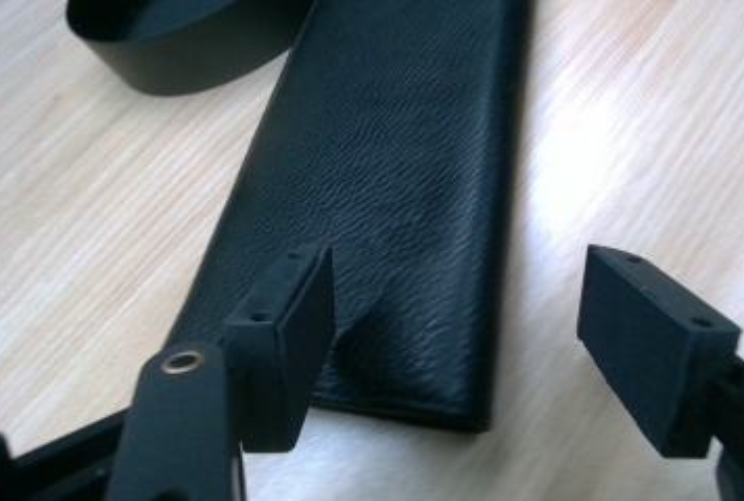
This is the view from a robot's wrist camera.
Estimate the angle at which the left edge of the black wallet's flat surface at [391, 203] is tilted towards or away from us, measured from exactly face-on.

22° away

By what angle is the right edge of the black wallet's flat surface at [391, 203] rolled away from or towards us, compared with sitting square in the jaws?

16° towards

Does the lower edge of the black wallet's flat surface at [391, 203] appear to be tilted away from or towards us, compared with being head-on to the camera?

Towards

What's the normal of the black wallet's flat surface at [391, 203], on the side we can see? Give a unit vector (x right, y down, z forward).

x=-0.35, y=-0.44, z=-0.82

